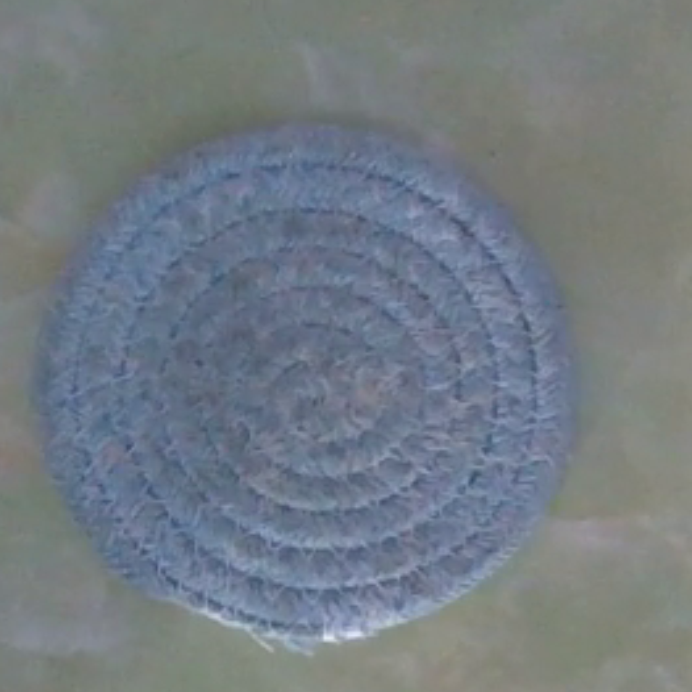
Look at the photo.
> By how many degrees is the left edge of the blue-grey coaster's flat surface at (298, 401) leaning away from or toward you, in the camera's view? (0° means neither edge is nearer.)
away from me by 14 degrees
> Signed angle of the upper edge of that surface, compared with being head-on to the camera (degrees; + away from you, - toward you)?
3
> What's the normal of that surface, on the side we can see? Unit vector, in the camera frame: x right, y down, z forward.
[-0.20, -0.10, -0.97]
